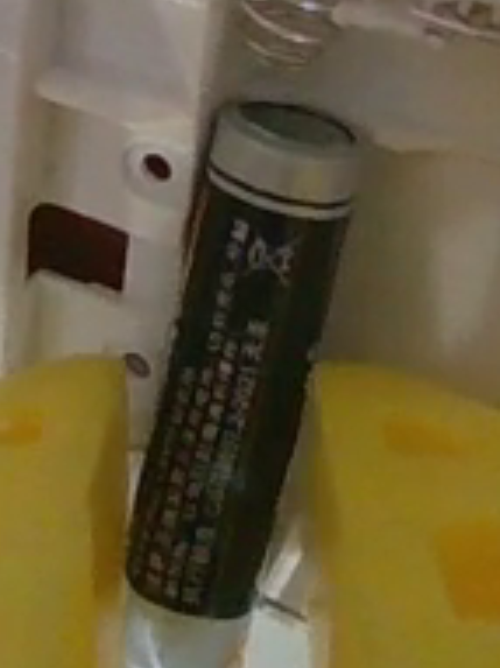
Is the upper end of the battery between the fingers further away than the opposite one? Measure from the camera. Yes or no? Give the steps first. Ends: upper (296, 104); lower (185, 615)
Axis, lower to upper (right, down, forward): (0.19, -0.84, -0.50)
Result: No.
